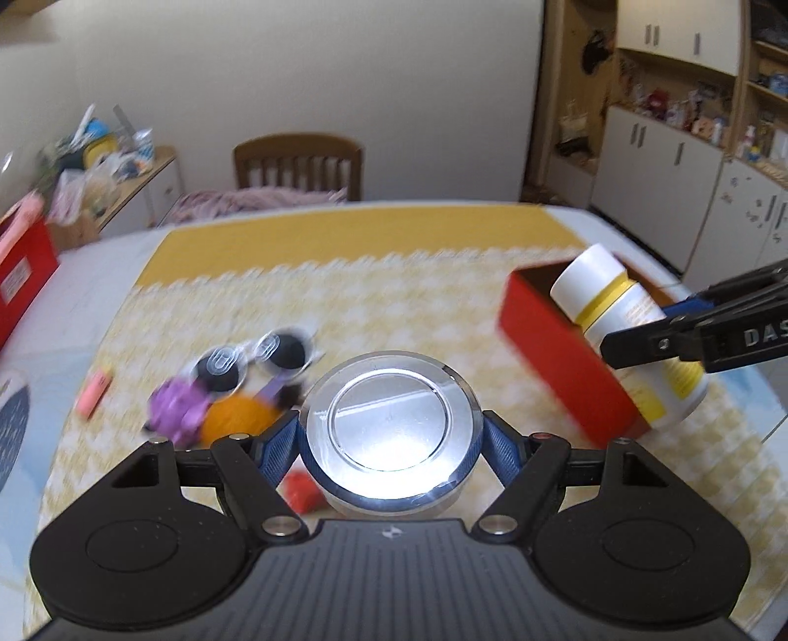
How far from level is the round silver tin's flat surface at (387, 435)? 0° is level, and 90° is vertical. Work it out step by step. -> Normal (right, down, forward): x=-0.03, y=-0.65, z=-0.76
Up: x=0.03, y=-0.77, z=-0.63
Result: 10 degrees
